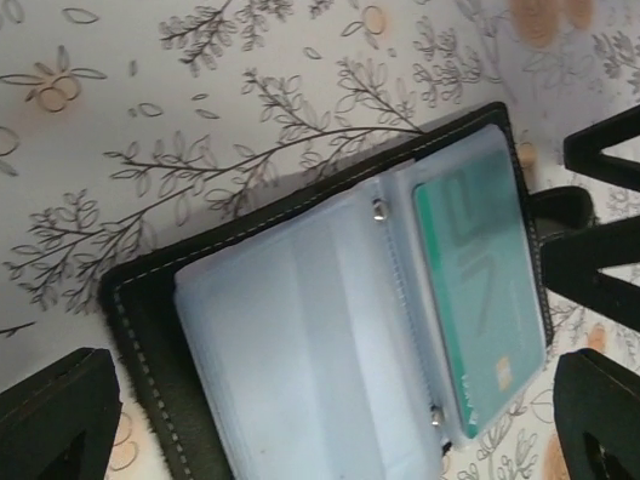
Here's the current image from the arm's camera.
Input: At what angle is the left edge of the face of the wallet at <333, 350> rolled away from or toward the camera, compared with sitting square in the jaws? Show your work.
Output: Normal (right, down, forward): [0.60, 0.06, -0.80]
Line between the fingertips: [1.00, -0.01, -0.04]
Result: Toward the camera by 39 degrees.
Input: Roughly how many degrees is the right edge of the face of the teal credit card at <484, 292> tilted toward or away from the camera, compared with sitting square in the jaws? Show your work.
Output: Normal (right, down, forward): [0.63, 0.04, -0.77]
Line between the fingertips: [1.00, -0.01, -0.04]
Result: Away from the camera by 42 degrees.
